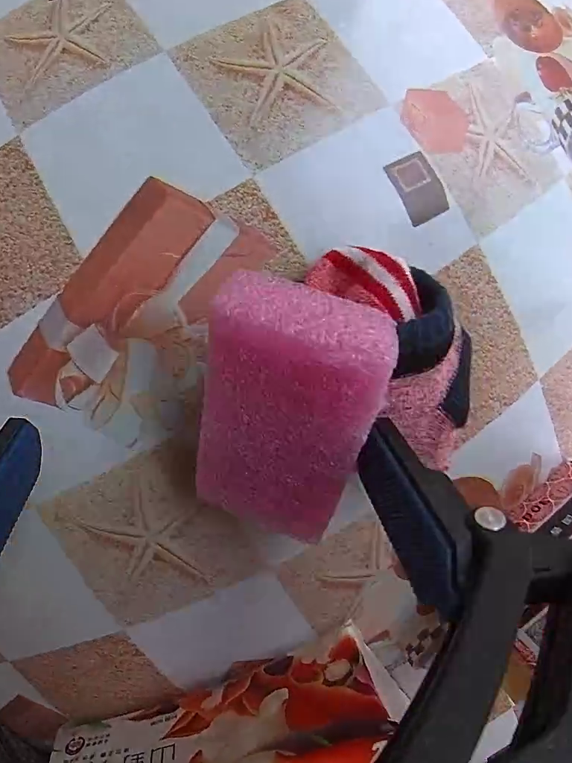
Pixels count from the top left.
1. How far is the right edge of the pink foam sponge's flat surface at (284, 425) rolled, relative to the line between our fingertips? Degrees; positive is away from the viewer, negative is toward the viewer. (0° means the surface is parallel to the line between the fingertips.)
-26
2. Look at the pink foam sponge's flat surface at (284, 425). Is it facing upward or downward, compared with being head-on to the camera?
Down.
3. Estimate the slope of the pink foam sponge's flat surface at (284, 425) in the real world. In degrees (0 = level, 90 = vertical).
35 degrees.
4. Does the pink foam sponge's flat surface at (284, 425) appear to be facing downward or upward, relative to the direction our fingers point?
Down.
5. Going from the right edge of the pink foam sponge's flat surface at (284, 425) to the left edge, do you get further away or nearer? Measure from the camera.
Further away.
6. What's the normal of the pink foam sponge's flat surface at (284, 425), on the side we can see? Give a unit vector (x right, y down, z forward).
(-0.26, 0.53, -0.81)
